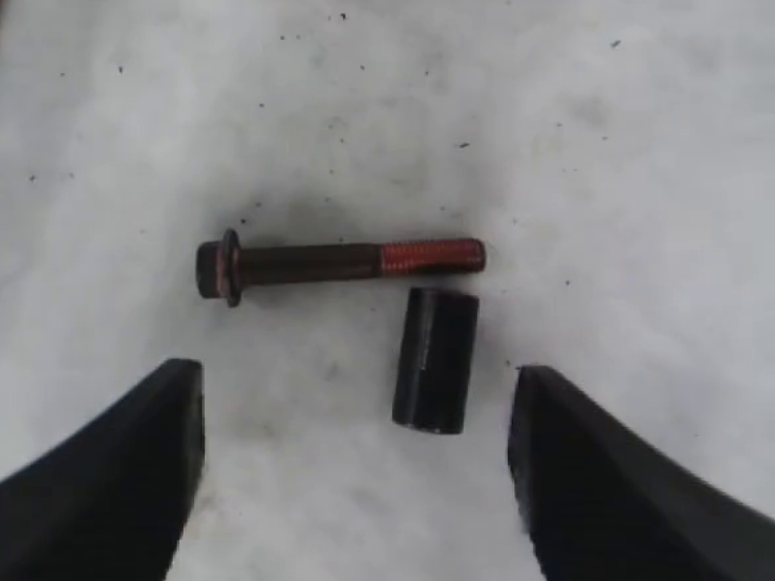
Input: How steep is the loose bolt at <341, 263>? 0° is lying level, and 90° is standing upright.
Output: 3 degrees
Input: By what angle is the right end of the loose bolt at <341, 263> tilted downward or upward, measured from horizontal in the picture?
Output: upward by 4 degrees
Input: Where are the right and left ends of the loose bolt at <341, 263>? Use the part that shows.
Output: <485, 254> and <196, 272>
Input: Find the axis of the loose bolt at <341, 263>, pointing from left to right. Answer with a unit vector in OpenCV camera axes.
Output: x=1.00, y=-0.07, z=0.06
